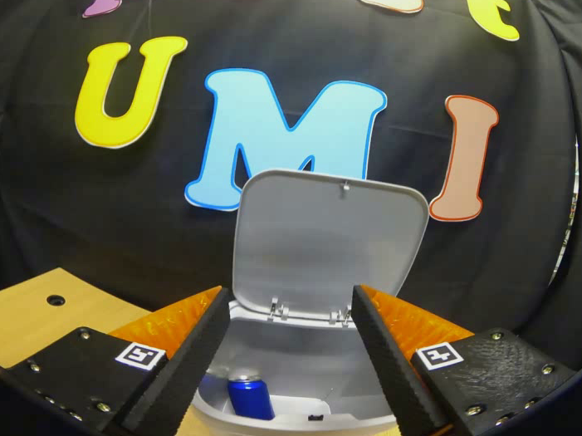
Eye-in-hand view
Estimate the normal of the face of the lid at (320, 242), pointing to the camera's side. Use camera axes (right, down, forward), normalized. (-0.07, 0.41, -0.91)
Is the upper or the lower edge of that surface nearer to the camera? the upper edge
